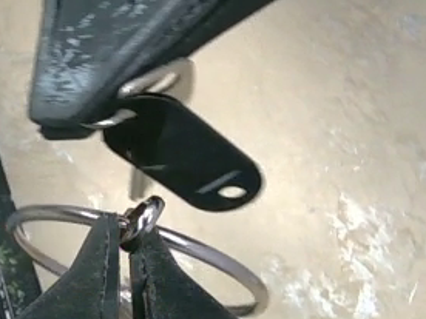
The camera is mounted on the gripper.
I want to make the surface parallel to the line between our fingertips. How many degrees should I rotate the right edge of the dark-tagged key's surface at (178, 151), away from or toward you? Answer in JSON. {"turn": "toward", "degrees": 12}
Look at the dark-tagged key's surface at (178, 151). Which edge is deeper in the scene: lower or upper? lower
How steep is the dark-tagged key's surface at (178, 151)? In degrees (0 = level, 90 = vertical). 49 degrees
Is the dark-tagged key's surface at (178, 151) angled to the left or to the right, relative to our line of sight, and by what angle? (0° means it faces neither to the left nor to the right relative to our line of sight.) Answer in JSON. {"direction": "right", "degrees": 18}
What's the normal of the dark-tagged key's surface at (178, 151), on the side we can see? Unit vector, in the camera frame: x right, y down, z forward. [0.34, 0.33, -0.88]
